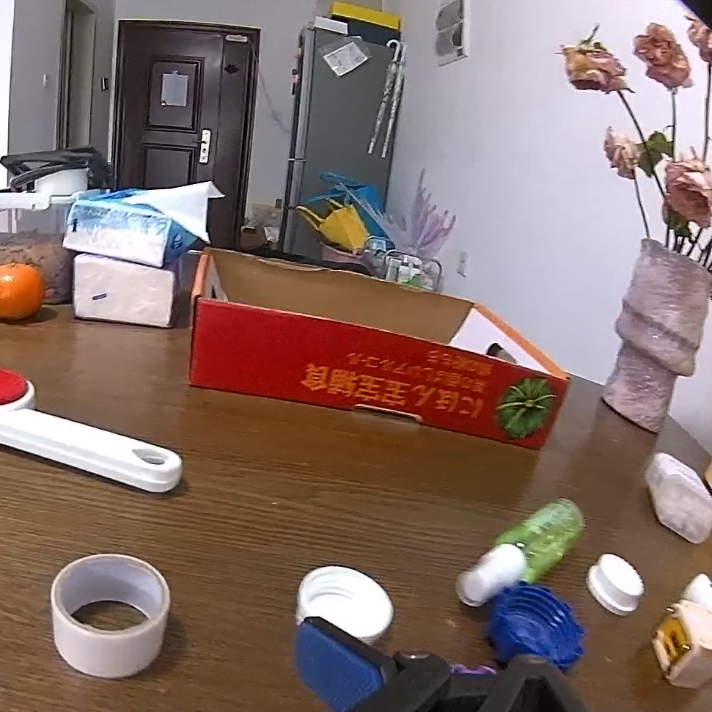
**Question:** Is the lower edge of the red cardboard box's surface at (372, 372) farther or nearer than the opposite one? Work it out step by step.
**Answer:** Normal (right, down, forward): (0.19, 0.39, -0.90)
Result: Farther.

